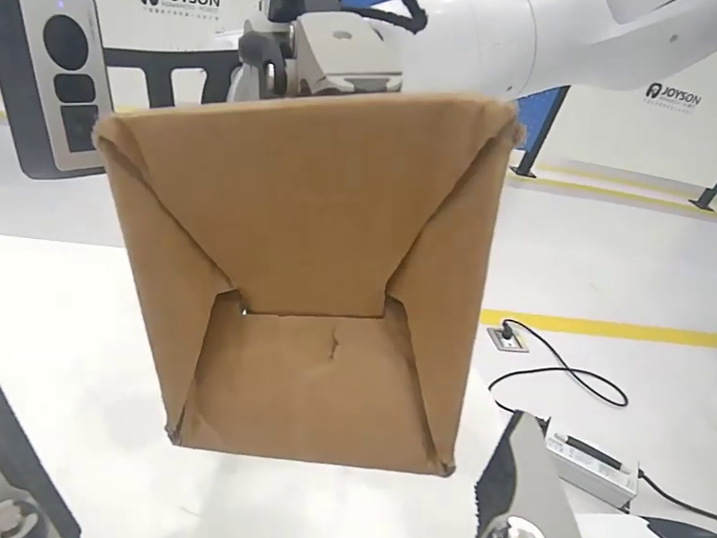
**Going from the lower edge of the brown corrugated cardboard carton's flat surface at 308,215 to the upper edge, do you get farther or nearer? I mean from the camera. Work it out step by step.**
Normal (right, down, forward): (-0.06, 0.60, -0.80)
Result: nearer

